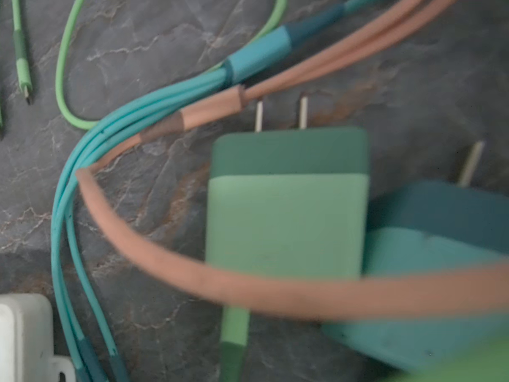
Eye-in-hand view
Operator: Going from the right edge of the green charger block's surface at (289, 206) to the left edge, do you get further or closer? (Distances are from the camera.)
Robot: closer
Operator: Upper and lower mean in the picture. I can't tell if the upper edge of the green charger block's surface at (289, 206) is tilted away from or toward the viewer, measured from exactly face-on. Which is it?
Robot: away from the viewer
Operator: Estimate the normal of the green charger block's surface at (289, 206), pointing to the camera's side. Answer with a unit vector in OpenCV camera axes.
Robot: (0.13, -0.27, -0.95)
